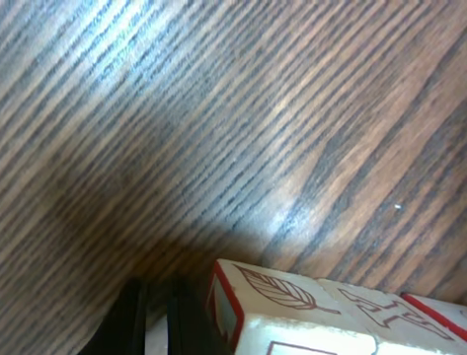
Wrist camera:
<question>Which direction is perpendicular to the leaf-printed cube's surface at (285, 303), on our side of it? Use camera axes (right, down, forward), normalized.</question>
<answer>x=0.24, y=-0.96, z=-0.12</answer>
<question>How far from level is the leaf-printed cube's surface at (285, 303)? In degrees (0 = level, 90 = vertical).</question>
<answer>89 degrees</answer>
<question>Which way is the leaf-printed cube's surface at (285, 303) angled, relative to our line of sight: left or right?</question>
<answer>right</answer>
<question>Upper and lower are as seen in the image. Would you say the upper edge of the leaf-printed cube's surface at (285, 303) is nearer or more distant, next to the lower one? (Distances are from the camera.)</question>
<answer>more distant</answer>
